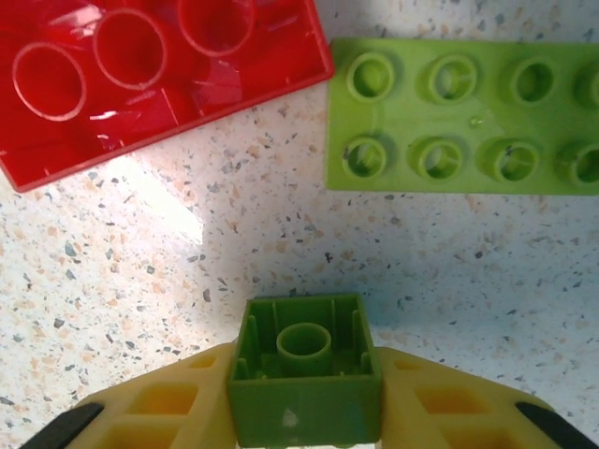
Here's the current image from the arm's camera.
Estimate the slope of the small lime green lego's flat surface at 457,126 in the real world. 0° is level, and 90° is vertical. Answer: 1 deg
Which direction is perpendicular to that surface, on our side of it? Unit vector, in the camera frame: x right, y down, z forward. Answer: x=0.00, y=0.31, z=-0.95
